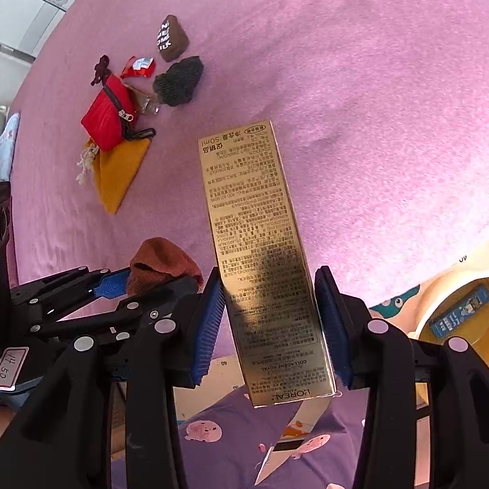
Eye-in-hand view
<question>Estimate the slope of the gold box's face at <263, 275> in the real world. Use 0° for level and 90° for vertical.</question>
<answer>20 degrees</answer>
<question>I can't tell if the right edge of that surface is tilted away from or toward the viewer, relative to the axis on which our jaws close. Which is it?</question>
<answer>toward</answer>
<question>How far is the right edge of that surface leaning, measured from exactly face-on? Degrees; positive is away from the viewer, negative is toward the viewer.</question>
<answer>-9</answer>
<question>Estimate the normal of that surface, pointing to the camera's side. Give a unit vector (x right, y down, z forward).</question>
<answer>x=-0.23, y=-0.07, z=-0.97</answer>
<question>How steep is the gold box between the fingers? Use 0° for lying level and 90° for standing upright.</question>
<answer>1 degree</answer>
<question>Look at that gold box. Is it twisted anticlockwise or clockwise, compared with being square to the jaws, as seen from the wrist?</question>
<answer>anticlockwise</answer>
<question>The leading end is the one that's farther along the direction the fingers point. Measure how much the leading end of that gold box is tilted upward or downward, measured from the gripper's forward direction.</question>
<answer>up by 61 degrees</answer>
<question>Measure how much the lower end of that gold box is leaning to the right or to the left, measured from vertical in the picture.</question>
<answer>right by 11 degrees</answer>
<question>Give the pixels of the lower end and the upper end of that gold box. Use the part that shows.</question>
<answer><292, 405> and <237, 125></answer>
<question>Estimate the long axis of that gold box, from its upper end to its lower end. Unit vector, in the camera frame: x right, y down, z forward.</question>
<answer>x=0.18, y=0.98, z=-0.12</answer>
